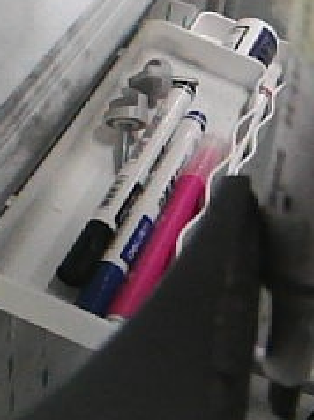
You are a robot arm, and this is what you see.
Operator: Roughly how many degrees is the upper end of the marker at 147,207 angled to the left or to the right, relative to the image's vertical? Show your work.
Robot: Ends: upper 199,111; lower 90,312
Result: to the right by 29 degrees
